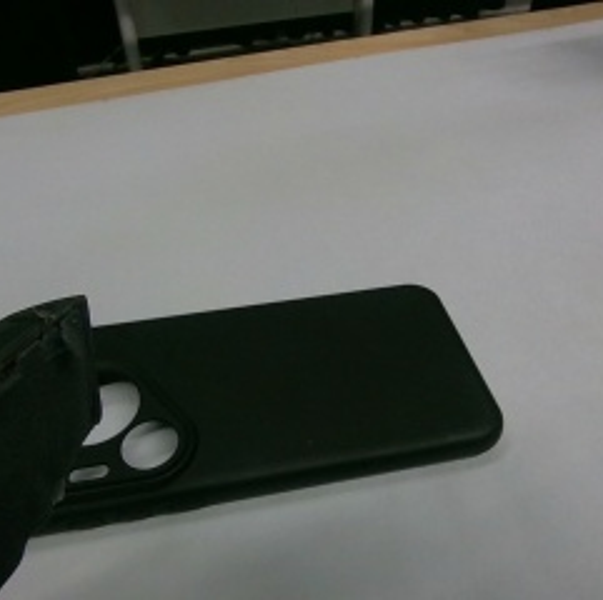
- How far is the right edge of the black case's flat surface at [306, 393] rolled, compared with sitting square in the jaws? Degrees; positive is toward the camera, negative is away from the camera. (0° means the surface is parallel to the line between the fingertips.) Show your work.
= Normal (right, down, forward): (0.00, -0.71, -0.70)
Line between the fingertips: (1.00, 0.00, -0.02)
Result: -1
